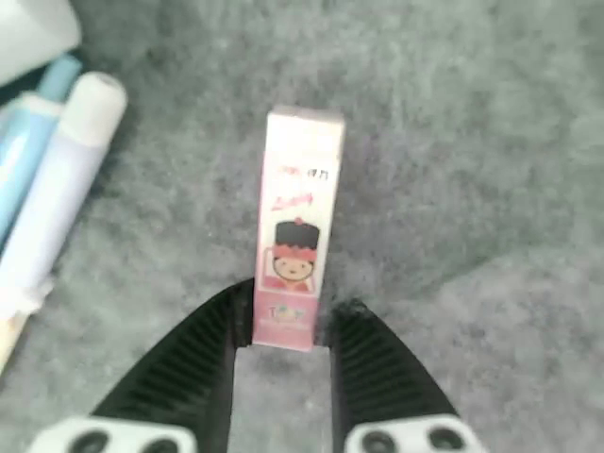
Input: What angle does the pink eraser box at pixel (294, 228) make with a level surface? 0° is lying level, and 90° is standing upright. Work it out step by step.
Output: Ends: upper (304, 108); lower (284, 348)
Axis, lower to upper (right, down, forward): x=0.08, y=-0.89, z=-0.45
Up: x=0.00, y=0.42, z=-0.91
Result: 2°
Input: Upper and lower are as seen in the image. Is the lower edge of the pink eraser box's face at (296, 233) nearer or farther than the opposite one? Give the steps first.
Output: Normal (right, down, forward): x=-0.09, y=0.44, z=-0.89
Result: farther
